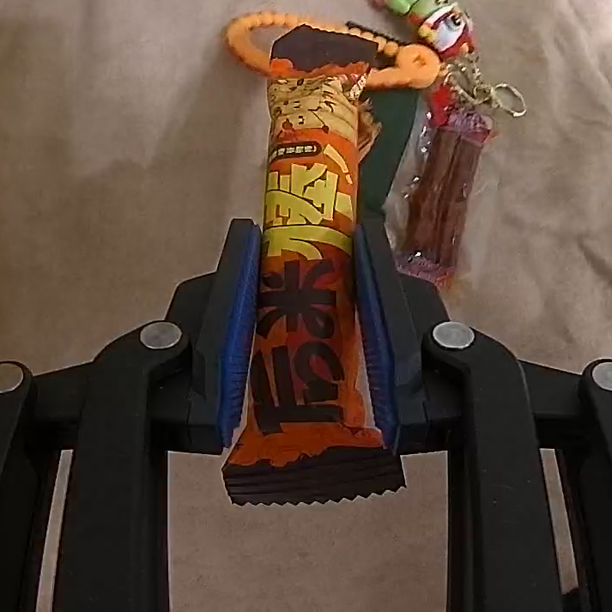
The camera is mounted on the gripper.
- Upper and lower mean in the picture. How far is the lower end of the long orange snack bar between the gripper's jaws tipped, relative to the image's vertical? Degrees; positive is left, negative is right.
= 1
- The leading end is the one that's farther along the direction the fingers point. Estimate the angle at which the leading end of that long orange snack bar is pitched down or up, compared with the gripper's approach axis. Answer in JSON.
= {"direction": "up", "degrees": 31}
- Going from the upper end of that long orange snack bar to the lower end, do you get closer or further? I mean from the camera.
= closer
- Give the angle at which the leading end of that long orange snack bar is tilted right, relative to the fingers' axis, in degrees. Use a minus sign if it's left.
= 2
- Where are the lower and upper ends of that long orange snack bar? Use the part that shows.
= (305, 506) and (312, 28)
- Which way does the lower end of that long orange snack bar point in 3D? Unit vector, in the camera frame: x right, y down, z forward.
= x=-0.02, y=0.93, z=-0.36
